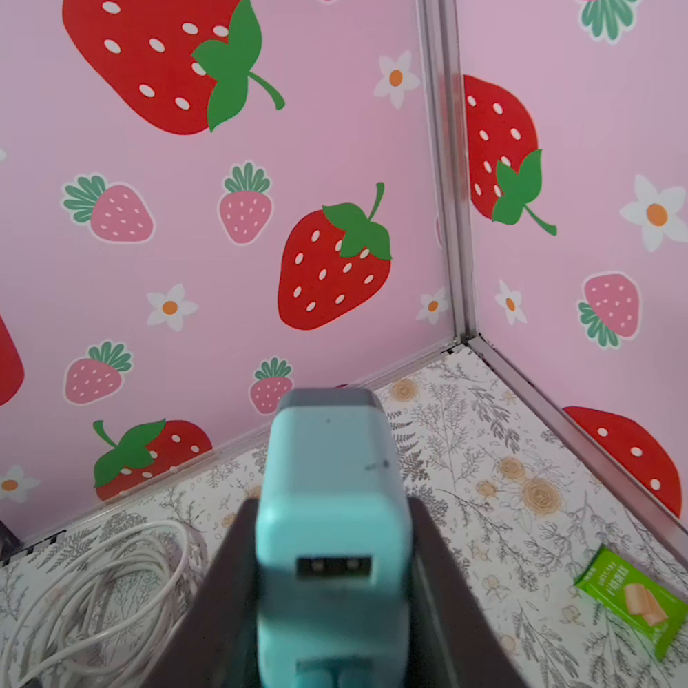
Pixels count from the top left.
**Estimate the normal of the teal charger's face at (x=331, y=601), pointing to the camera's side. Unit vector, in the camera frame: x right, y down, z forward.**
x=0.04, y=0.32, z=-0.95

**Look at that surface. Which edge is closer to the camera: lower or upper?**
Upper.

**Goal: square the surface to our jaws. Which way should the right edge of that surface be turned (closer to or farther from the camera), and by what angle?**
0 degrees.

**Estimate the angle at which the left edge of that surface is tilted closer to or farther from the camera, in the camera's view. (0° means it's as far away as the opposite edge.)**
Closer by 1 degree.

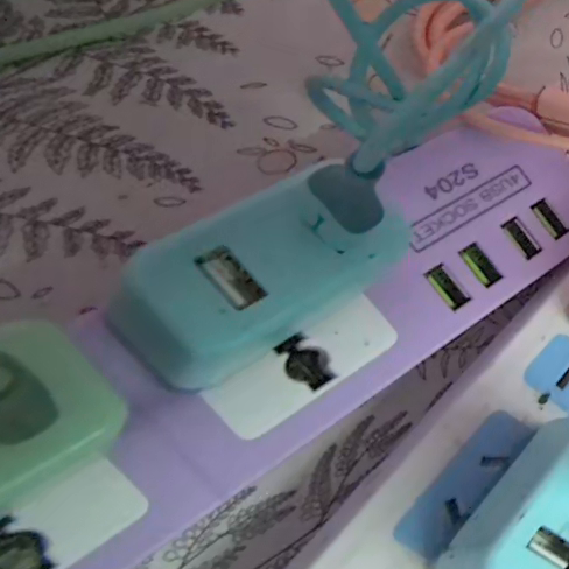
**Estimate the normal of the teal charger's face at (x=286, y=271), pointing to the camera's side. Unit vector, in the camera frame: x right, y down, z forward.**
x=0.10, y=-0.12, z=-0.99

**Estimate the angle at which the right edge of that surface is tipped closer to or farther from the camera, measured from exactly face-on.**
Farther by 6 degrees.

